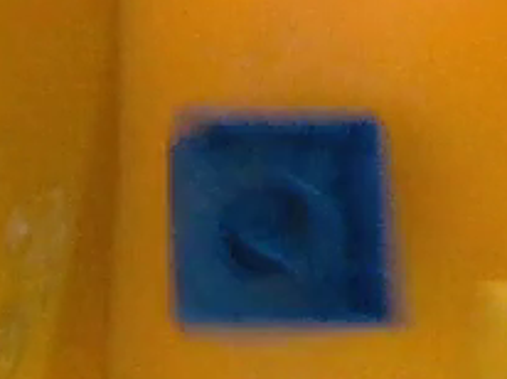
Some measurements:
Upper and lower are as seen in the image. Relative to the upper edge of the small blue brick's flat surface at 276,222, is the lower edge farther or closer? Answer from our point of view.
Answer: farther
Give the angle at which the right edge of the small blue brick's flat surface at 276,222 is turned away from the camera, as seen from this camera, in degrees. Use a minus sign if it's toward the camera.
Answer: -8
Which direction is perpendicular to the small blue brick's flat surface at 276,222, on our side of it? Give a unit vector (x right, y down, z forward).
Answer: x=-0.16, y=0.12, z=-0.98
